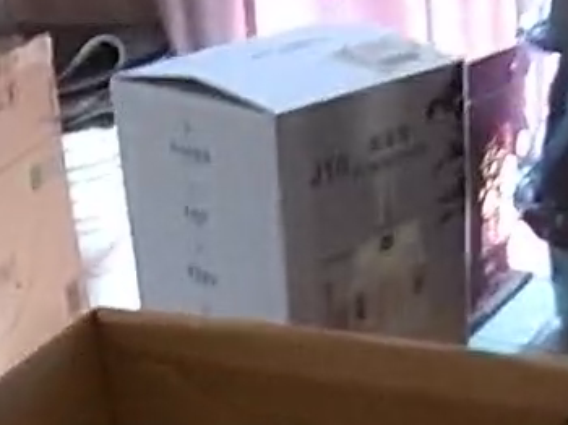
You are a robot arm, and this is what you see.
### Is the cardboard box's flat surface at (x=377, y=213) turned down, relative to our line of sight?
Yes

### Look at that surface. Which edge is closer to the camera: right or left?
Left

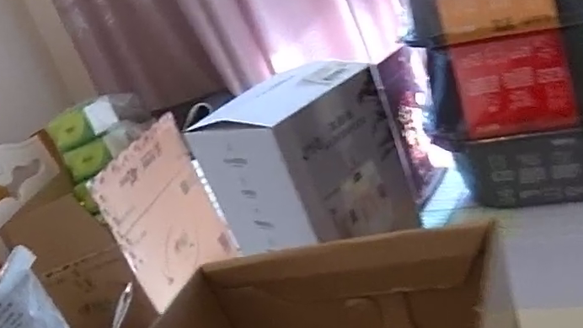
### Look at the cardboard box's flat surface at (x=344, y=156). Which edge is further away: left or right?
Right

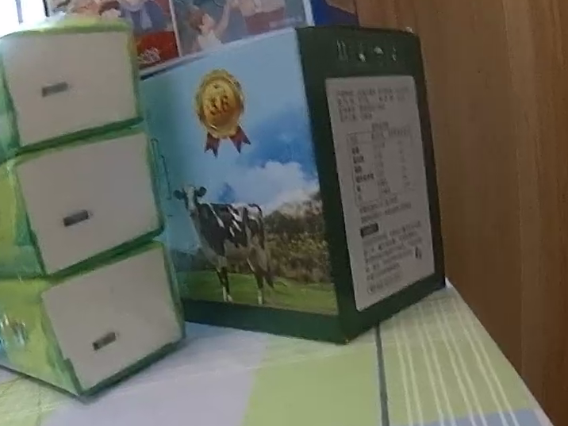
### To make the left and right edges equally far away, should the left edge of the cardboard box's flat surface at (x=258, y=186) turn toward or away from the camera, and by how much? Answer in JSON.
{"turn": "toward", "degrees": 45}

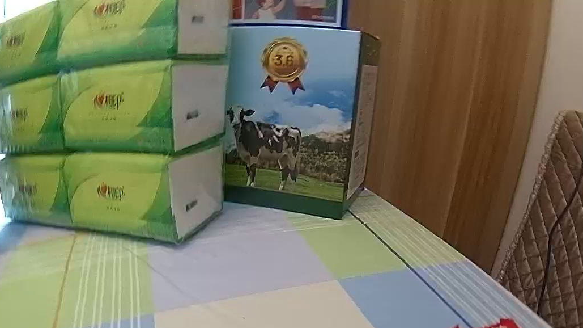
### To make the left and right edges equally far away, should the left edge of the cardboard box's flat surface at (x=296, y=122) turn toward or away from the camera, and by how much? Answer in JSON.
{"turn": "toward", "degrees": 17}

